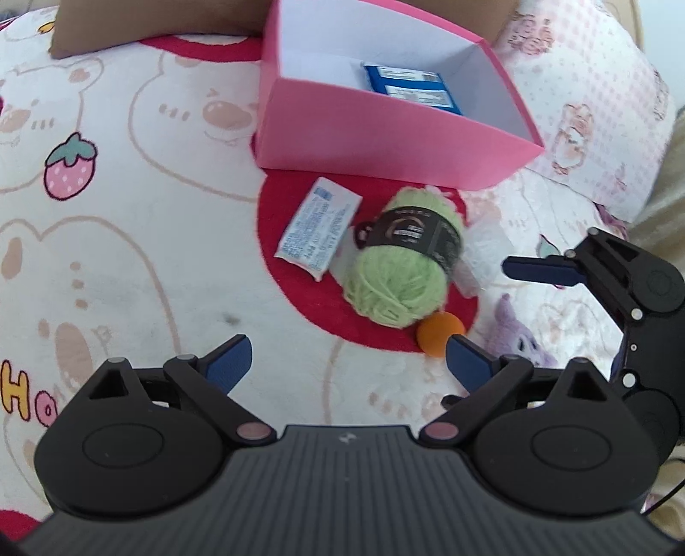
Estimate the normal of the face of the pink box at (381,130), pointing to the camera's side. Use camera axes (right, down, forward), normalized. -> x=0.13, y=0.97, z=-0.21
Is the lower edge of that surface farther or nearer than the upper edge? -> Farther.
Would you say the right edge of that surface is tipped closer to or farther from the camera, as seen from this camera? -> Farther.
